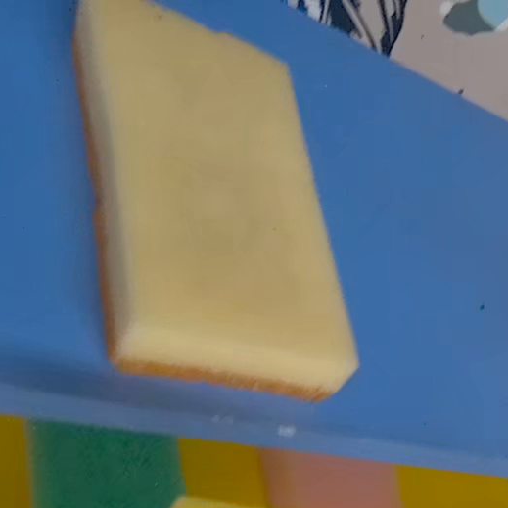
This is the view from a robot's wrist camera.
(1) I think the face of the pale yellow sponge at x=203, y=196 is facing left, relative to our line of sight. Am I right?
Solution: No.
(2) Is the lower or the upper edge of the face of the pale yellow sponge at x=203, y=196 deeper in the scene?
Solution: Upper.
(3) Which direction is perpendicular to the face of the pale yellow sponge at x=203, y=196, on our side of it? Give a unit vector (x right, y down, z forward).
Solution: (0.45, -0.64, -0.63)
